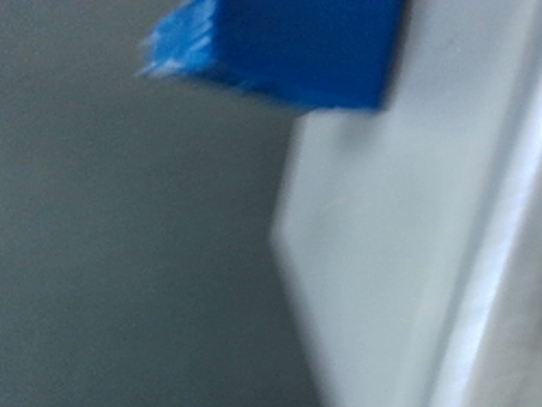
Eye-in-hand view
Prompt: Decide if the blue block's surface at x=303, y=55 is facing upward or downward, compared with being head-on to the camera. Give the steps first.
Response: Normal (right, down, forward): [0.35, 0.32, -0.88]
Result: Down

